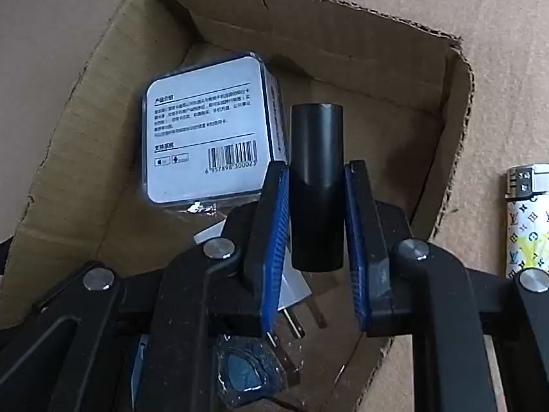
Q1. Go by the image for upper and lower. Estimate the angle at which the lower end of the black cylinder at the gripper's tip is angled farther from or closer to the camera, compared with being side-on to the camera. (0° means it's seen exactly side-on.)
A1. Farther from the camera by 8°.

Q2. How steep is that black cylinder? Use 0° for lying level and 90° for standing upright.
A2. 14°.

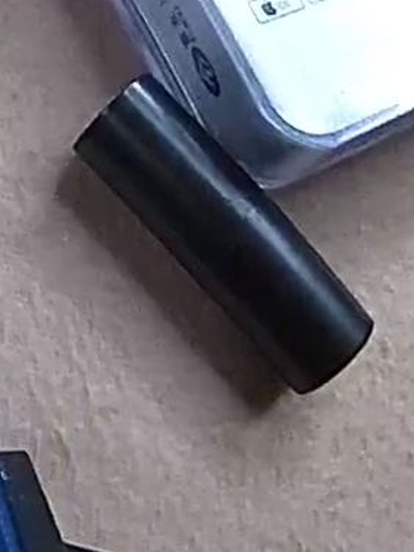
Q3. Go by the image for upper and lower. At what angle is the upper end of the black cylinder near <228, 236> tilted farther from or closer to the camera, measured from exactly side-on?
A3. Closer to the camera by 6°.

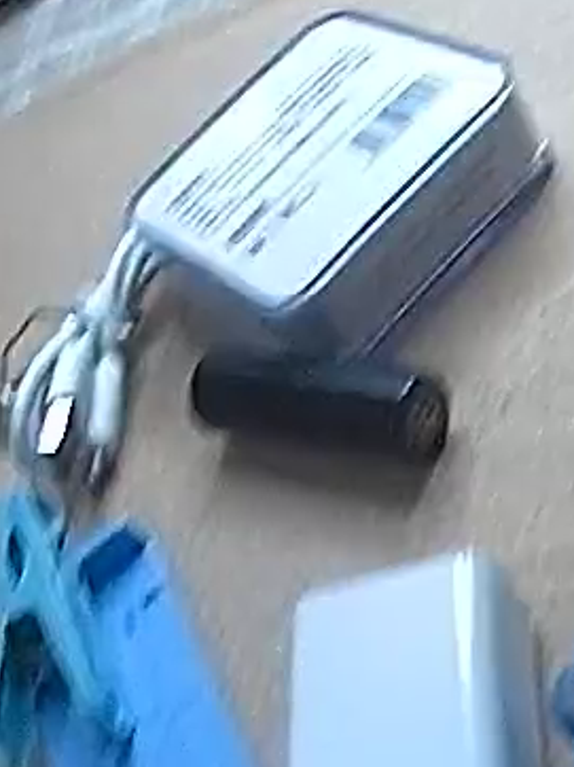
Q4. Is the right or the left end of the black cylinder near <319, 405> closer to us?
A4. The right end.

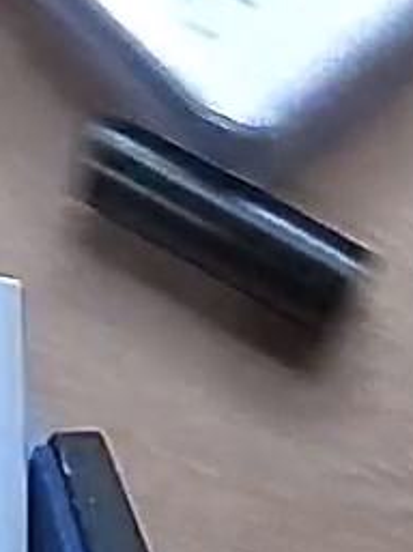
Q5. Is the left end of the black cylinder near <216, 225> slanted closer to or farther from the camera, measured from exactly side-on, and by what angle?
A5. Farther from the camera by 7°.

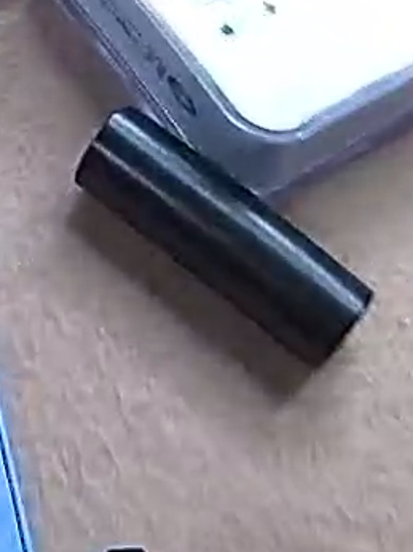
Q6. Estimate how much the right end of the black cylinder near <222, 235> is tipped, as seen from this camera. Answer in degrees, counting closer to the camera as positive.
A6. 4

